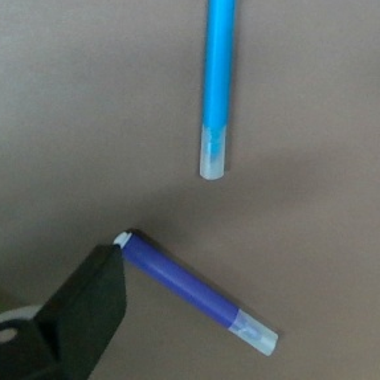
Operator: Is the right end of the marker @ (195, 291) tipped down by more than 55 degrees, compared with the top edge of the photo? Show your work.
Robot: Ends: right (275, 346); left (116, 237)
Result: No
